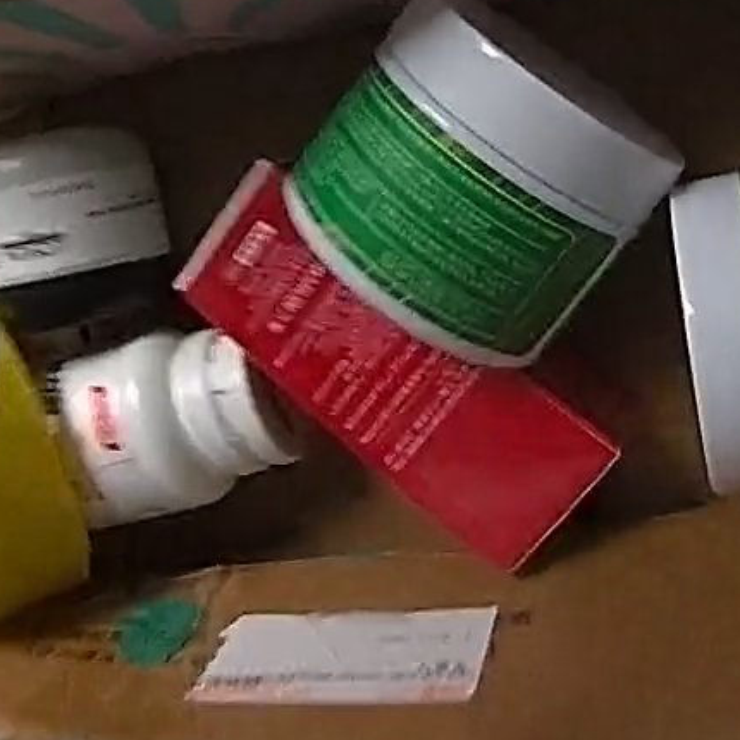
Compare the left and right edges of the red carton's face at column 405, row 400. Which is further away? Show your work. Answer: Normal (right, down, forward): (-0.37, 0.23, -0.90)
Result: The left edge
